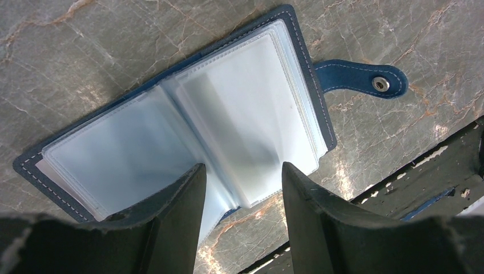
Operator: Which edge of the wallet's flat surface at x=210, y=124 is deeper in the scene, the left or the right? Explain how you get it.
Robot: Normal (right, down, forward): [0.29, 0.35, -0.89]
Result: the right edge
